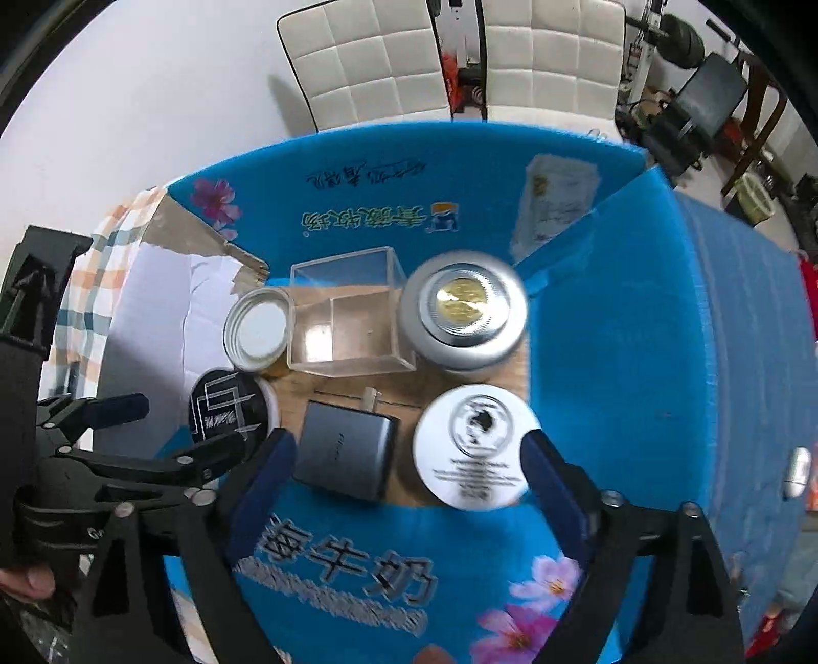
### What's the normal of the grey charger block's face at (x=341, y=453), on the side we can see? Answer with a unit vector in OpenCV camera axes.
(-0.15, -0.32, -0.93)

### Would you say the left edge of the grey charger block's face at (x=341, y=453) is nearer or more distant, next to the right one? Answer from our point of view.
more distant

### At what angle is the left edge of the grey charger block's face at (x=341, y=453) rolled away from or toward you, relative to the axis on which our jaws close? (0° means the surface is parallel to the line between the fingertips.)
10° away

